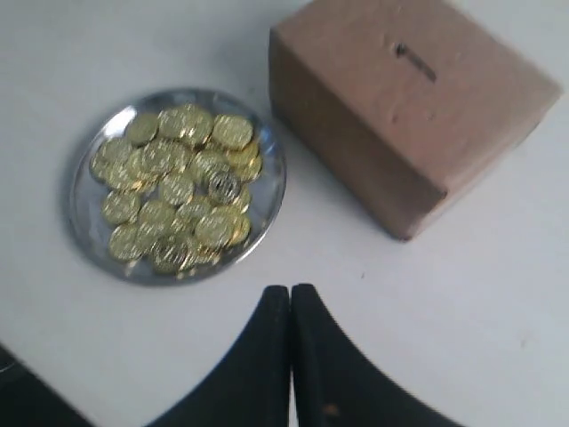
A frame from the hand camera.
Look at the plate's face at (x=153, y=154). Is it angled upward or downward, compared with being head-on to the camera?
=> Upward
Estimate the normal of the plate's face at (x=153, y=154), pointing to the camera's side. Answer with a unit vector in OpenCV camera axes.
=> [-0.02, -0.35, -0.94]
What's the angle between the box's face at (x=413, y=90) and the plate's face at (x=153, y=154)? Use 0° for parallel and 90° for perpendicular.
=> 2 degrees
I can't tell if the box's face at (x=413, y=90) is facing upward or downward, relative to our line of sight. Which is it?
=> Upward
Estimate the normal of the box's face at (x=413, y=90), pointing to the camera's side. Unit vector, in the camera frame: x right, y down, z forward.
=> [-0.01, -0.39, -0.92]
